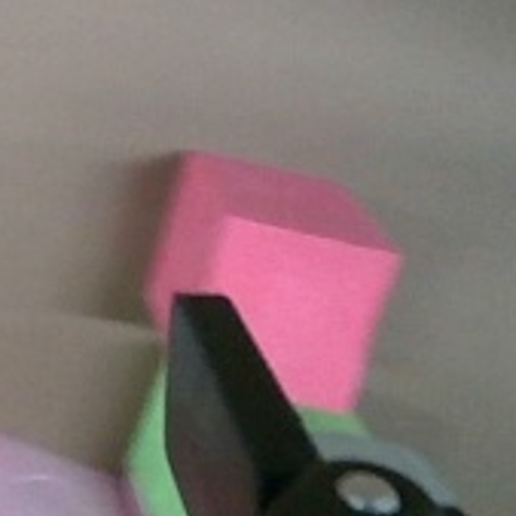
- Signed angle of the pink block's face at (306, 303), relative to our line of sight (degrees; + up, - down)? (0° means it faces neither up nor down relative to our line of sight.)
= -25
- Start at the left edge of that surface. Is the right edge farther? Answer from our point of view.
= Yes.
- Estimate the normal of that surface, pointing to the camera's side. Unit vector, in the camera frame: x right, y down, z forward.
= x=0.25, y=0.37, z=-0.89
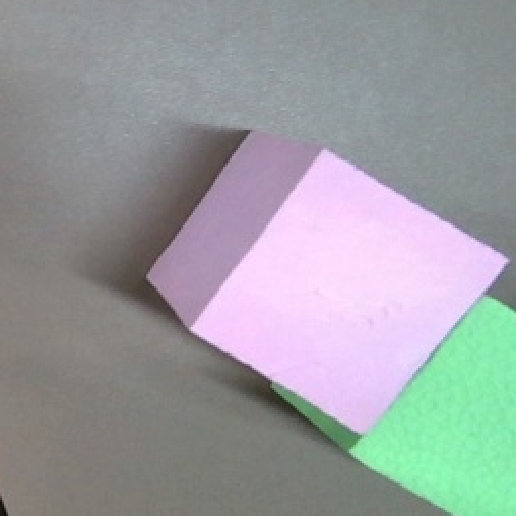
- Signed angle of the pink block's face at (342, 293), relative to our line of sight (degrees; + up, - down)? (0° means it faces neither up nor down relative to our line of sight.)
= -16
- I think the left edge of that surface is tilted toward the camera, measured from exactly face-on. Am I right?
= Yes.
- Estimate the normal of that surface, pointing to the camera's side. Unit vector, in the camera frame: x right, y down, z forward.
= x=0.26, y=0.22, z=-0.94
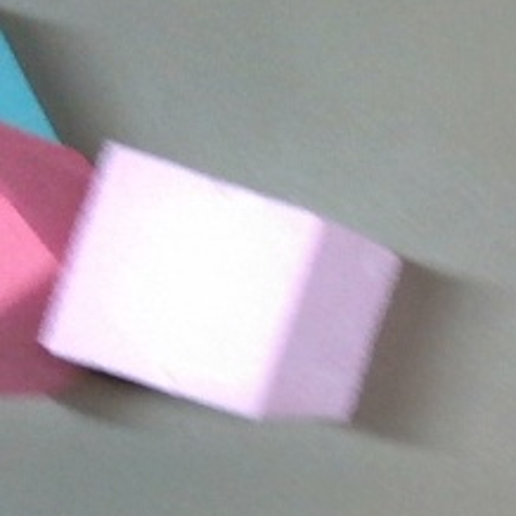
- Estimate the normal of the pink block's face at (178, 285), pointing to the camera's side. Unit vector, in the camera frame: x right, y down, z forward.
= x=-0.43, y=-0.17, z=-0.89
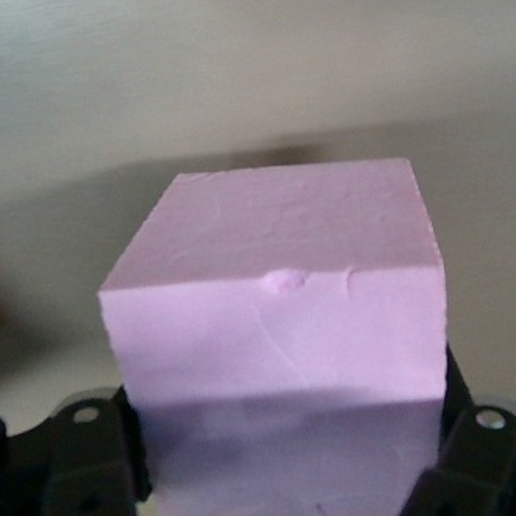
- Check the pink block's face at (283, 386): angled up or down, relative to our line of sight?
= Down.
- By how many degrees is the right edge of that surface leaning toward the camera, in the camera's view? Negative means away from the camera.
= 5
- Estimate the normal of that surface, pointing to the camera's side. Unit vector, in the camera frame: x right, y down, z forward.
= x=-0.11, y=0.48, z=-0.87
